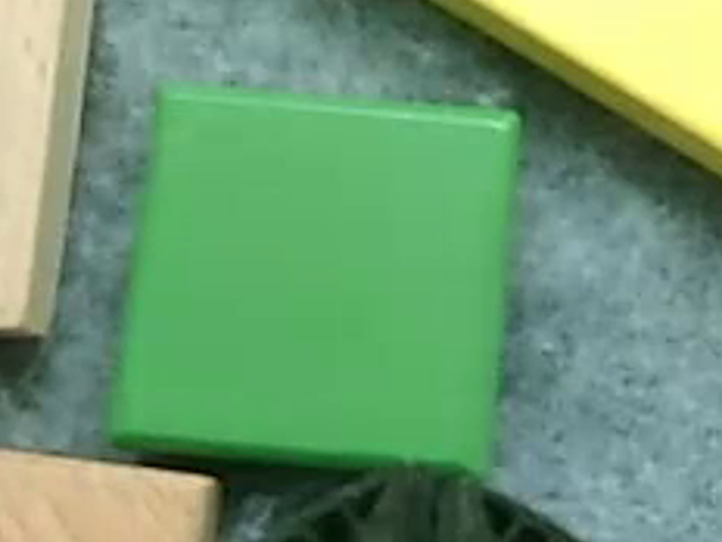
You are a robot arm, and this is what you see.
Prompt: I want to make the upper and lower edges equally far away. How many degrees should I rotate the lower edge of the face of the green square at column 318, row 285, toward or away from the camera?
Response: Turn it away from the camera by 10 degrees.

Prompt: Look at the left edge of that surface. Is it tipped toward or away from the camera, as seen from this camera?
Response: Away from the camera.

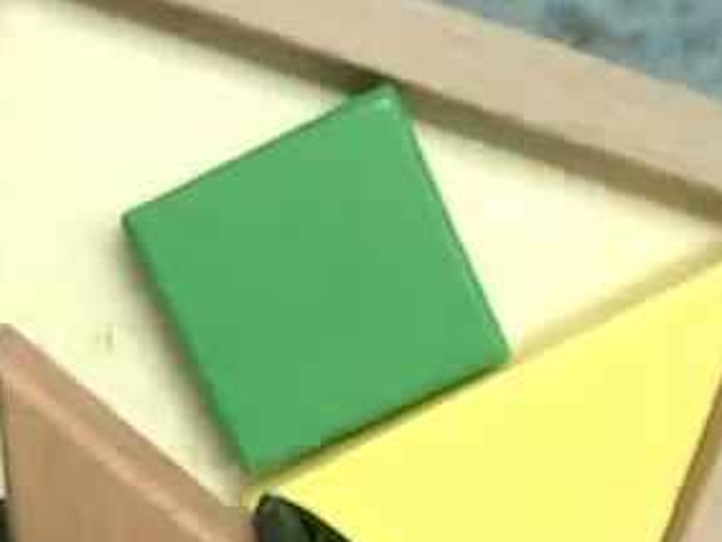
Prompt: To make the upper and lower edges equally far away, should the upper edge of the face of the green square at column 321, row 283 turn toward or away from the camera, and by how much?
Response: Turn it away from the camera by 6 degrees.

